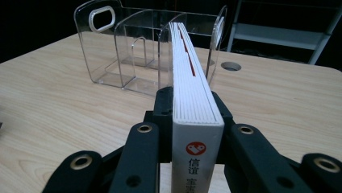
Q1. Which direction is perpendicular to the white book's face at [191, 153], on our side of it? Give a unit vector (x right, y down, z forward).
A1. [-0.02, 0.47, -0.88]

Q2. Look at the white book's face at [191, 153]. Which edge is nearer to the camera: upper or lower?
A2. upper

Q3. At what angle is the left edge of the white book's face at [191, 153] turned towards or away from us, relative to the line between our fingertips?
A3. 2° away

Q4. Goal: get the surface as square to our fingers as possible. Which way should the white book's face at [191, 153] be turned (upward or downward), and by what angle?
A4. turn it 10° up

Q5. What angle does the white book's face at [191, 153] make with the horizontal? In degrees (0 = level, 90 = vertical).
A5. 80°

